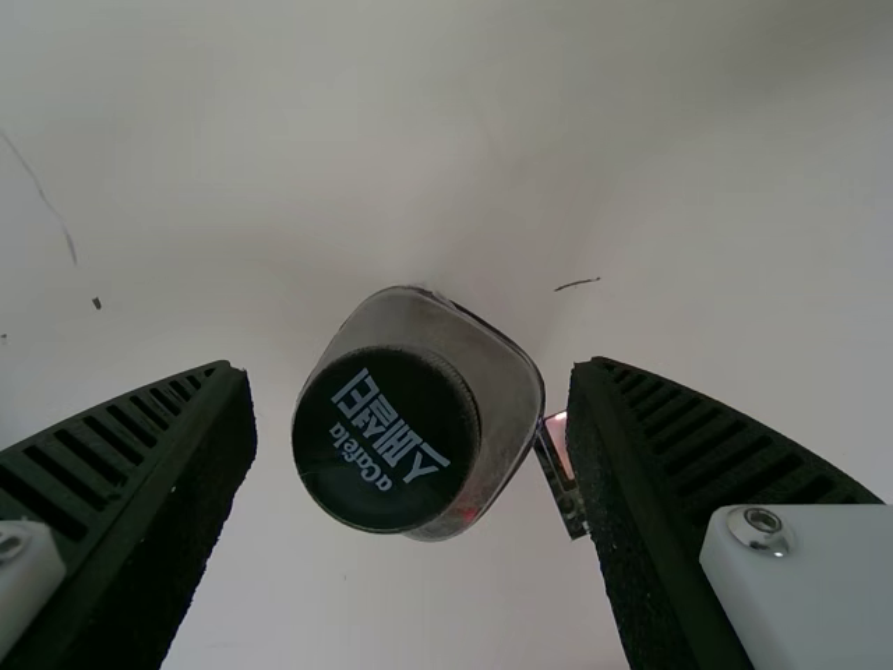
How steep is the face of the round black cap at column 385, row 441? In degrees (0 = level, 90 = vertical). 1°
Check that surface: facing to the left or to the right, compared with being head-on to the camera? Left
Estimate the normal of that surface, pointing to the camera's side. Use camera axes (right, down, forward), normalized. [-0.09, 0.00, -1.00]
